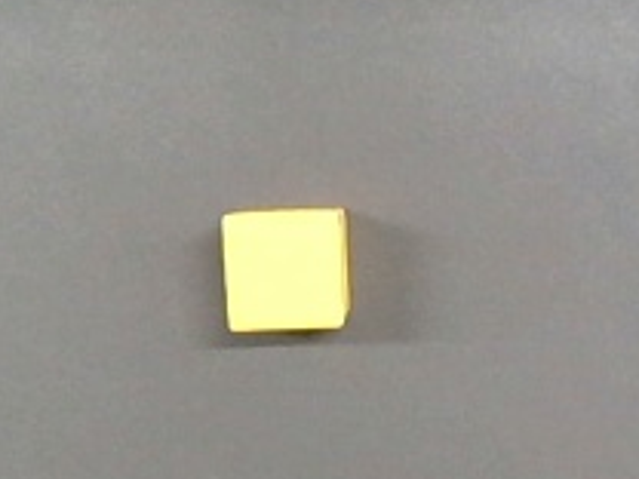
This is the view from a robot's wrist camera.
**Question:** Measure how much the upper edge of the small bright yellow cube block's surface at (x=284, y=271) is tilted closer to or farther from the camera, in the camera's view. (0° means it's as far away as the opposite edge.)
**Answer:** 4 degrees closer

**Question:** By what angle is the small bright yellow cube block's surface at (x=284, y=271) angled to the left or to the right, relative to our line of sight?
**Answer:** 1 degree left

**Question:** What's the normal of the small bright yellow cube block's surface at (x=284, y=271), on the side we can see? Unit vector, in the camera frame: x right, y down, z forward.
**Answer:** [0.01, 0.04, -1.00]

